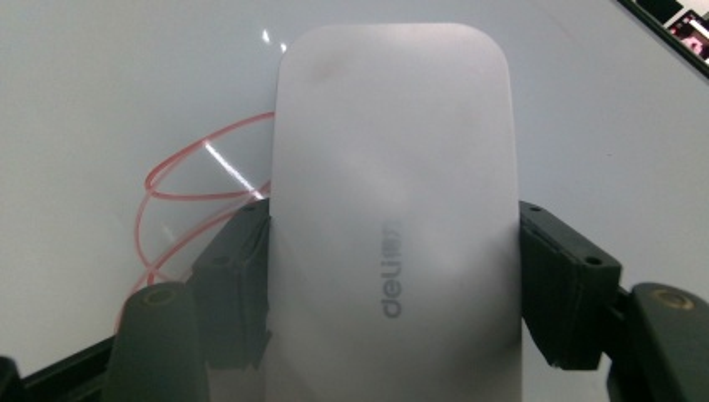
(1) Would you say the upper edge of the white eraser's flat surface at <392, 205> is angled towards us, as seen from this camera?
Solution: no
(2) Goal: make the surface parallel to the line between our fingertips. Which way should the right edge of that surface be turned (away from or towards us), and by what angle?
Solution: turn it away from us by 2 deg
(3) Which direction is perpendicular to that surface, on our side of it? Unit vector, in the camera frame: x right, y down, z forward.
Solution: x=-0.03, y=-0.16, z=-0.99
